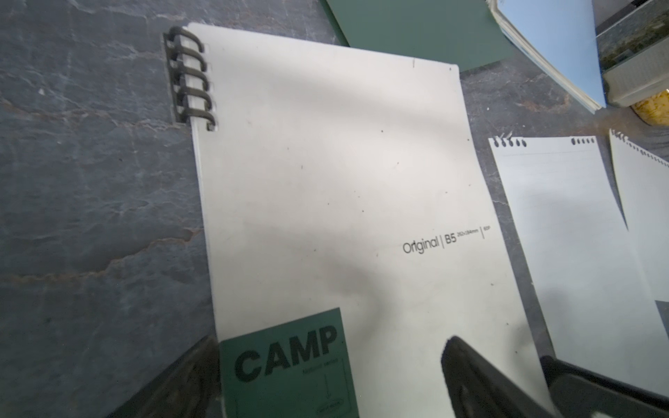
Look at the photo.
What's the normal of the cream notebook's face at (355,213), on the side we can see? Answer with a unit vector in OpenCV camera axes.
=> [0.36, -0.25, -0.90]
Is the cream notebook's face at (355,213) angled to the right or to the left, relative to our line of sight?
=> right
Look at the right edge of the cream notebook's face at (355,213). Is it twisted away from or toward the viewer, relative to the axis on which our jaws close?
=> away
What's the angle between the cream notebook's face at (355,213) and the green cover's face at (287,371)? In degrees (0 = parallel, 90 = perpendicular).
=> 3 degrees
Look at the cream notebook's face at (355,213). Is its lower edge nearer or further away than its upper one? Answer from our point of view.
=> nearer
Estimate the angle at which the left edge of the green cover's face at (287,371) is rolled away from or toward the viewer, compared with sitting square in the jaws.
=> 18 degrees toward
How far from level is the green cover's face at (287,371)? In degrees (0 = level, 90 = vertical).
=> 4 degrees
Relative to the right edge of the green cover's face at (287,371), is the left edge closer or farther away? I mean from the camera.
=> closer
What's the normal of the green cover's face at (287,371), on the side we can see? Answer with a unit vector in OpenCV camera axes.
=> [0.31, -0.28, -0.91]
